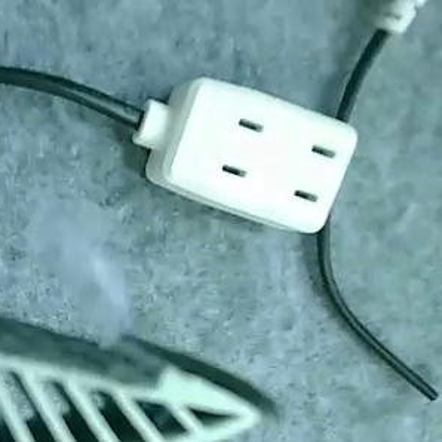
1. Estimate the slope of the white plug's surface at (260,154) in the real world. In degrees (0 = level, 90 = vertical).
3 deg
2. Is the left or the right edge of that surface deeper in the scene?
right
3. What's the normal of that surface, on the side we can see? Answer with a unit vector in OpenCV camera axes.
x=0.37, y=0.11, z=-0.92
